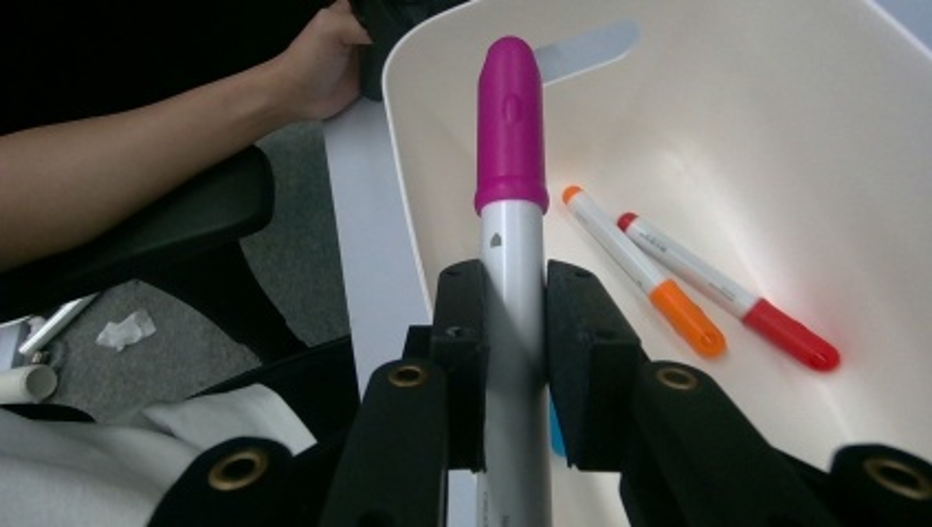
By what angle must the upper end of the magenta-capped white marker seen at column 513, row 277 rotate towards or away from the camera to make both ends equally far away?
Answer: Turn it towards the camera by 19 degrees
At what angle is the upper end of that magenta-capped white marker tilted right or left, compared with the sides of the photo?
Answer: Left by 1 degree
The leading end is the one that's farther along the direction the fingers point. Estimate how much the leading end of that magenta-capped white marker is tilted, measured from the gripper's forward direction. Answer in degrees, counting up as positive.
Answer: 55
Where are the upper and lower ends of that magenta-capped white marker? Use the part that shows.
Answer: column 508, row 38 and column 517, row 525
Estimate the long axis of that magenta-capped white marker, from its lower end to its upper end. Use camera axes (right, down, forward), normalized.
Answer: x=0.01, y=-0.96, z=0.29
